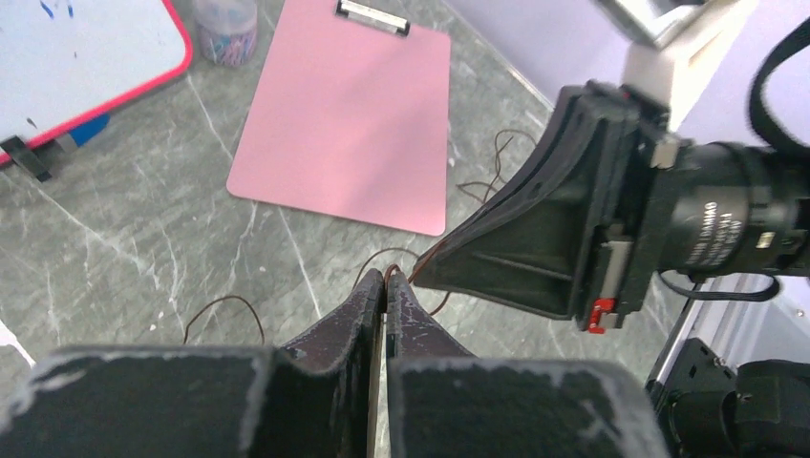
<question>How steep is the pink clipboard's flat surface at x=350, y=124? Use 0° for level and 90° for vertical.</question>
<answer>0 degrees</answer>
